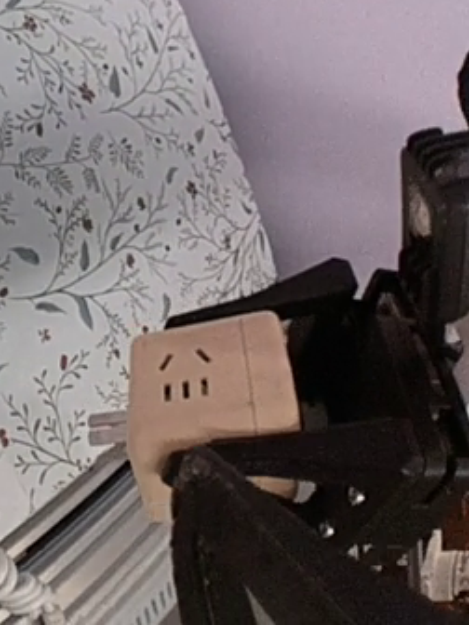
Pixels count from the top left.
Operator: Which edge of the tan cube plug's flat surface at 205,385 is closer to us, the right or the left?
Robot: right
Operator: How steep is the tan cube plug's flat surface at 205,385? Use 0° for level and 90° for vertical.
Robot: 74°
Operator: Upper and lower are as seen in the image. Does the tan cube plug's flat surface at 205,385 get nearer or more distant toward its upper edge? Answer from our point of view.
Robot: more distant
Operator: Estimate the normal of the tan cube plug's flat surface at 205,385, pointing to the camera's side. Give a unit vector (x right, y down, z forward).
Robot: (-0.15, -0.71, -0.69)
